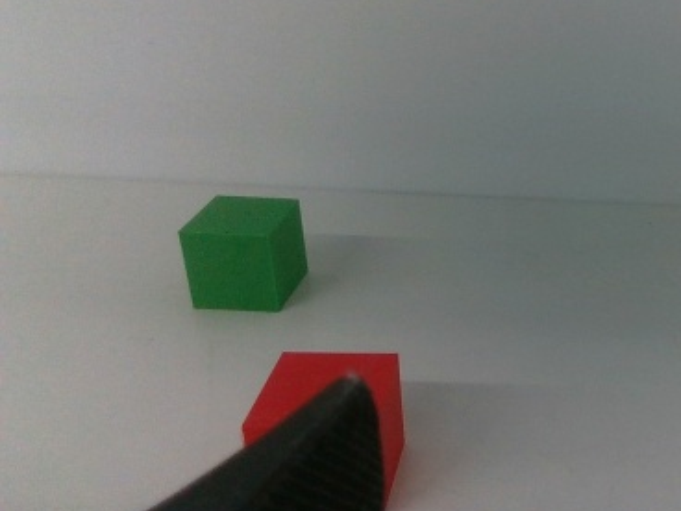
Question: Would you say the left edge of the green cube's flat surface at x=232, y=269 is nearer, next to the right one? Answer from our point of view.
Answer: No.

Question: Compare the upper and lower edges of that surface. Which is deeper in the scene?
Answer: Lower.

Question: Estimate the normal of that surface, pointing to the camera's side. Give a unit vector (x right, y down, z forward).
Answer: (-0.28, 0.34, -0.90)

